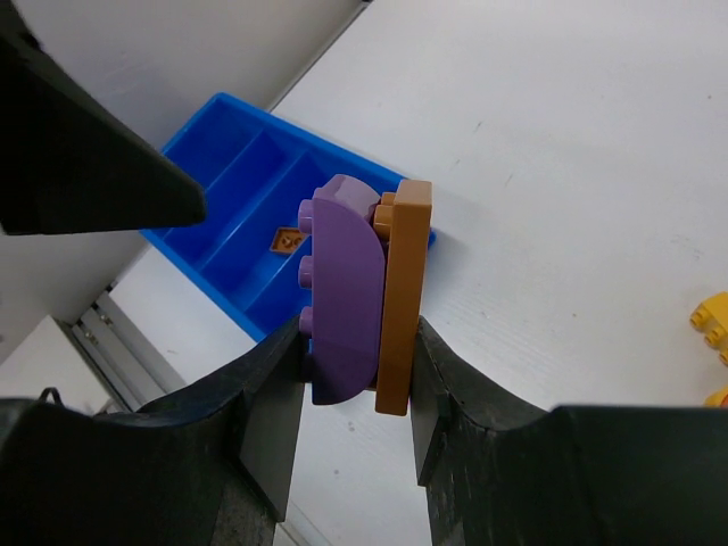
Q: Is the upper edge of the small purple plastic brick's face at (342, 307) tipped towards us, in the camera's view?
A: Yes
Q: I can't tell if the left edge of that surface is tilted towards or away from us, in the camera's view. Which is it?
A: Away
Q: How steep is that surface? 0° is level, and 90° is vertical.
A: 48°
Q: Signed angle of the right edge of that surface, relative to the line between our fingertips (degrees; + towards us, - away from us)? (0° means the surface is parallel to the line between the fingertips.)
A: 4
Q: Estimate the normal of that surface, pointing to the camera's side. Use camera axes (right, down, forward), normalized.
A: (-0.11, 0.34, -0.94)
